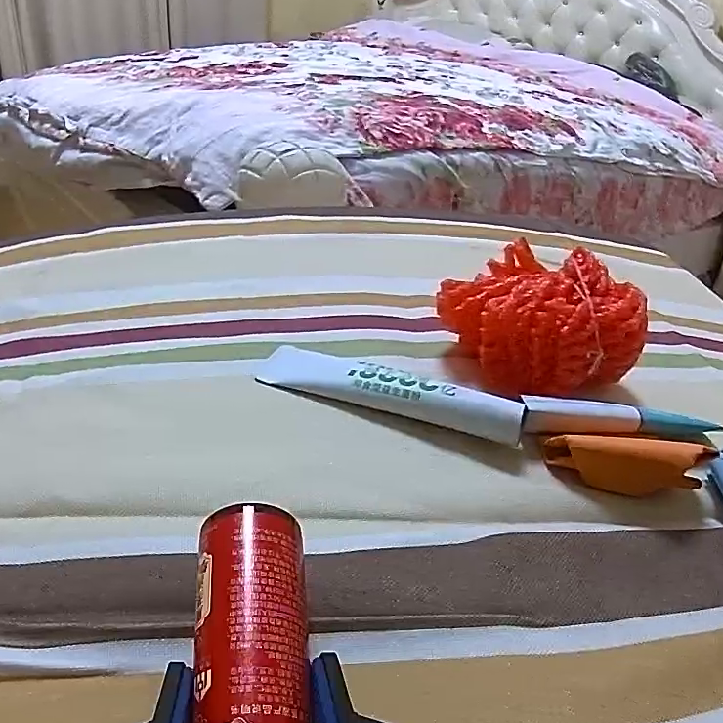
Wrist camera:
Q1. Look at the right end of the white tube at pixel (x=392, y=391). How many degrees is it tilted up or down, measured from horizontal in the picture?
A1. down by 14°

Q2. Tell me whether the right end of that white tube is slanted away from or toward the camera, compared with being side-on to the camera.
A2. toward the camera

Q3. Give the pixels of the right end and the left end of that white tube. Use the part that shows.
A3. (x=524, y=427) and (x=257, y=361)

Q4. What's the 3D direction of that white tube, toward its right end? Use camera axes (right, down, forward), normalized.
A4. x=0.90, y=0.19, z=-0.40

